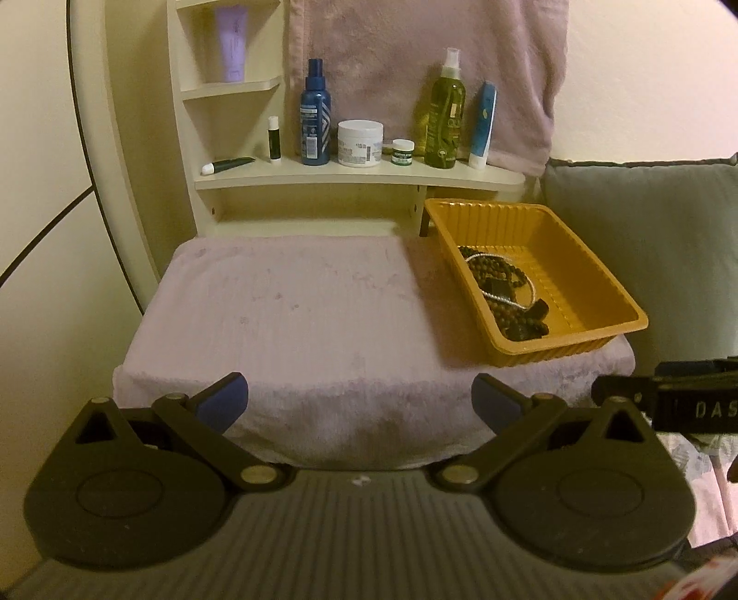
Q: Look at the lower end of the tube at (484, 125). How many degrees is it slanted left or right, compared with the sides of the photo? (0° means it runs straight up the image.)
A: 10° left
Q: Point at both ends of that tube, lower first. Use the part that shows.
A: (475, 168) and (491, 82)
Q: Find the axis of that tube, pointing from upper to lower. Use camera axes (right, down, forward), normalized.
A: (-0.11, 0.81, 0.57)
